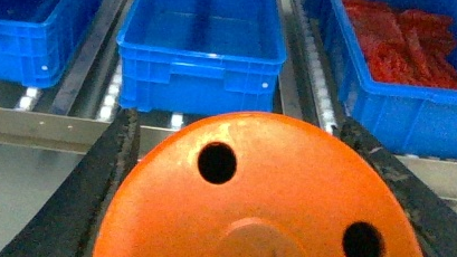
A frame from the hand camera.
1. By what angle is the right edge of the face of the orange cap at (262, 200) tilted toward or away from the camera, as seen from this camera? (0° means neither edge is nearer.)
Away by 7 degrees.
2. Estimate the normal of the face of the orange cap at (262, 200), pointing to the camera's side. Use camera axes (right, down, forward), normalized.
x=0.05, y=-0.26, z=-0.96
